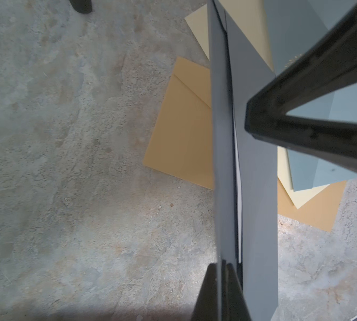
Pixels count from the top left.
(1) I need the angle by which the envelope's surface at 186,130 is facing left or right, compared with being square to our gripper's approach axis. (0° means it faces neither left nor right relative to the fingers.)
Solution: right by 7 degrees
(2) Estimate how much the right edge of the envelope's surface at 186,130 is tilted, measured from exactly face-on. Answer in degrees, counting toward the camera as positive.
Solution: 5
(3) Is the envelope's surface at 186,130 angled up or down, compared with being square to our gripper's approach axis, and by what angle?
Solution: up by 25 degrees
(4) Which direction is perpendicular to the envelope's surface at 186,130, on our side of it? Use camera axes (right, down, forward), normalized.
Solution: [-0.13, -0.01, -0.99]
